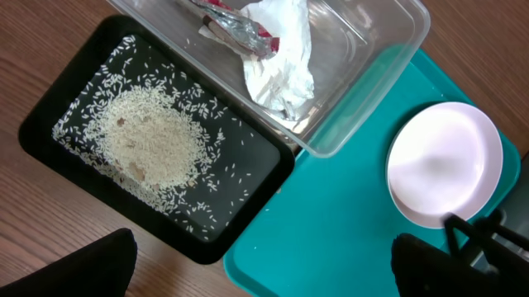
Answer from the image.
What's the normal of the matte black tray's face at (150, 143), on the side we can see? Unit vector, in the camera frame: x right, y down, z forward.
(0.14, 0.14, -0.98)
